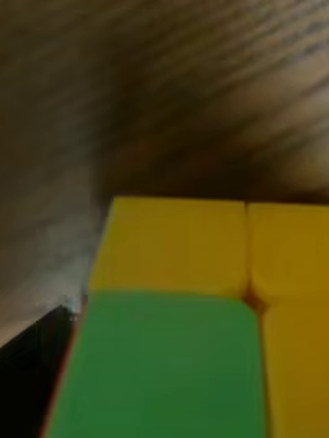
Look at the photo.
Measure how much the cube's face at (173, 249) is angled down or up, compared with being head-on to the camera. Up by 50 deg.
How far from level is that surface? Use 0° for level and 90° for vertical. 90 deg.
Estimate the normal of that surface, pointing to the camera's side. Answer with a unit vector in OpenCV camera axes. [0.01, -0.80, -0.60]
